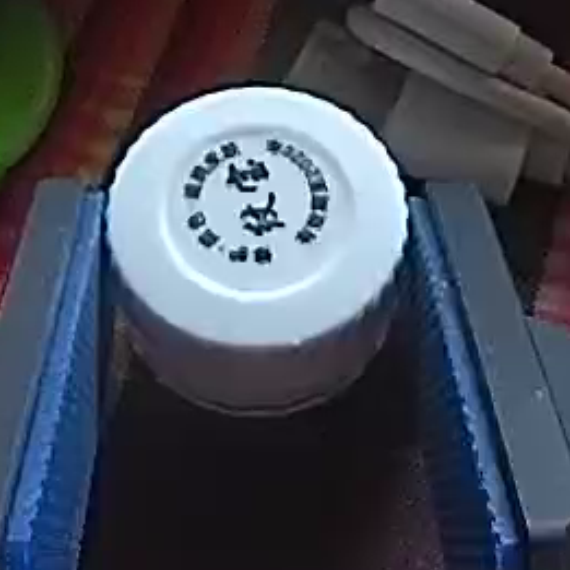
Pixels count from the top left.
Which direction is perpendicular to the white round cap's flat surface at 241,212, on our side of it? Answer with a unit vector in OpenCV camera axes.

(0.00, -0.35, -0.94)

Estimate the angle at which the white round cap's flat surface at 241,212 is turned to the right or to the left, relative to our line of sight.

left by 2 deg

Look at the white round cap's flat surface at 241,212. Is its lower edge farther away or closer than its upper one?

closer

